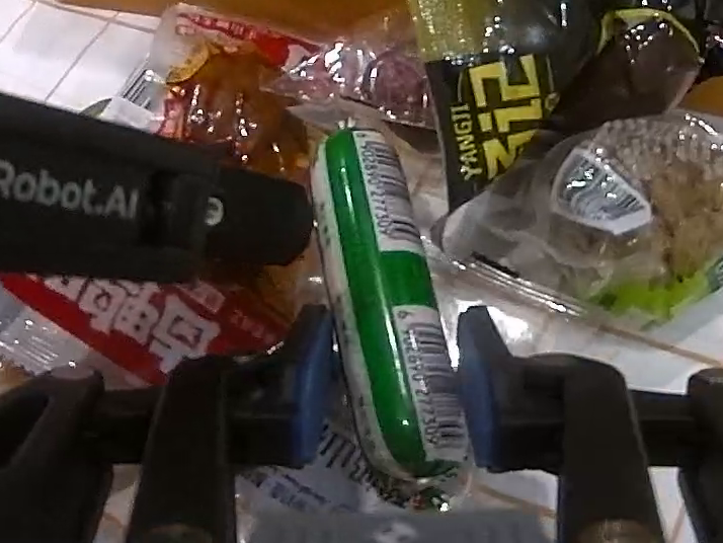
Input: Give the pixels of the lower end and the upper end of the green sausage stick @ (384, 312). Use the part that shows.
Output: (425, 494) and (346, 127)
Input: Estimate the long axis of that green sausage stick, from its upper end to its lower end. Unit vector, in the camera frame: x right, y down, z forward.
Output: [0.17, 0.83, -0.53]
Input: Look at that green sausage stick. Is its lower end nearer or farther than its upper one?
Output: Nearer.
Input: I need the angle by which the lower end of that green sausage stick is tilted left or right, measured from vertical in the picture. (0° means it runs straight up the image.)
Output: 12 degrees right.
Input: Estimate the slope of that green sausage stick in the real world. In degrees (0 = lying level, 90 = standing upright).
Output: 3 degrees.
